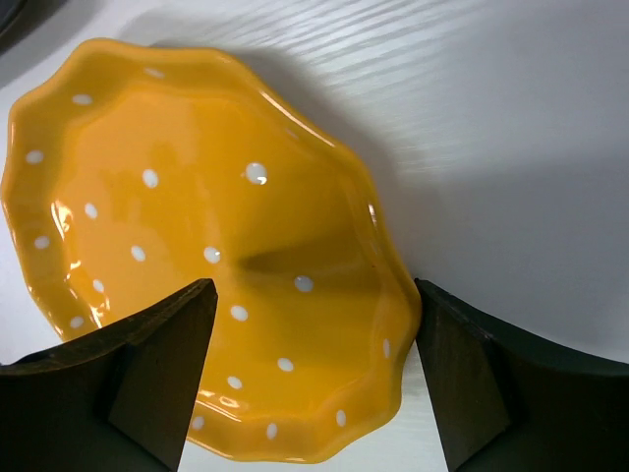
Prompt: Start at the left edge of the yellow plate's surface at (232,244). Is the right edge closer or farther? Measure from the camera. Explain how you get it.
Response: Normal (right, down, forward): (-0.34, 0.36, -0.87)
Result: Closer.

